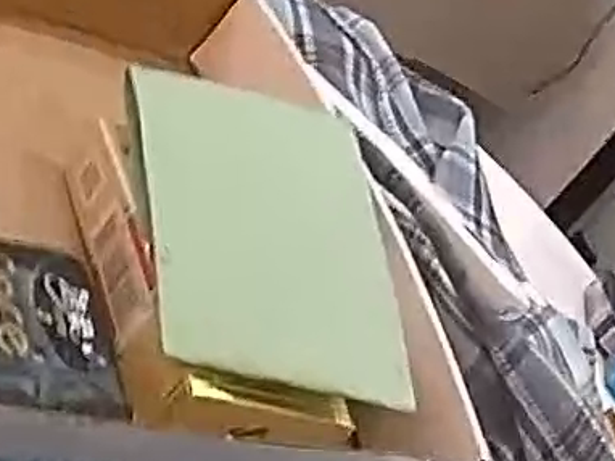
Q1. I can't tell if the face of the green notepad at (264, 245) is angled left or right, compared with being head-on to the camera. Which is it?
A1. Right

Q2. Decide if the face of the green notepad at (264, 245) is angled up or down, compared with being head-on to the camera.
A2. Up

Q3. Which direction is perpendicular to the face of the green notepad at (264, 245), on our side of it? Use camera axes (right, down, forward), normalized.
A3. [0.43, -0.61, -0.66]

